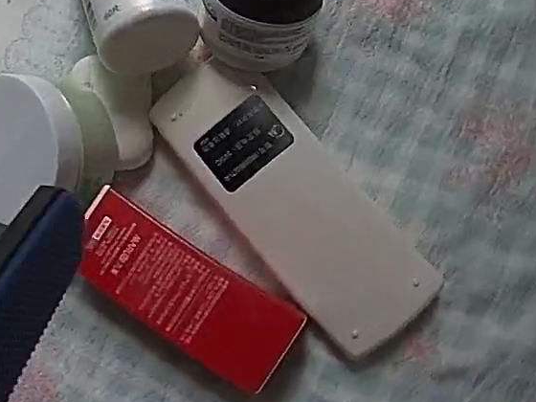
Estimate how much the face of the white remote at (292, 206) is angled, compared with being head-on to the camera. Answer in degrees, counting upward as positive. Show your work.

Normal (right, down, forward): [-0.07, -0.01, -1.00]
Result: 0

